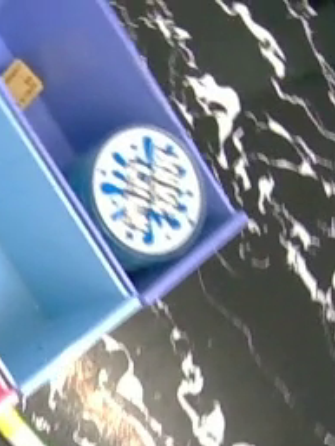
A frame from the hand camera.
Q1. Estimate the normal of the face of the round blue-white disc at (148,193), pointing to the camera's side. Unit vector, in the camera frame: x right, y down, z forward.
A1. (0.62, -0.25, -0.74)

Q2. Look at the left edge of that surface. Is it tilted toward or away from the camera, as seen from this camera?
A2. toward

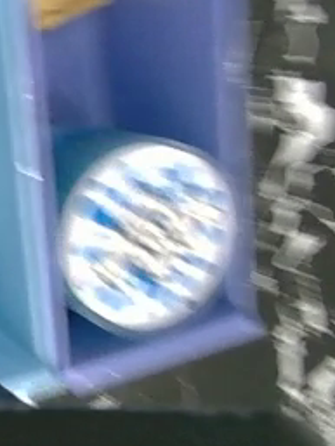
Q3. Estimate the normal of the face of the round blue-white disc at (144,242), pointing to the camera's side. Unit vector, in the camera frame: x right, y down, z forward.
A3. (0.60, 0.22, -0.77)

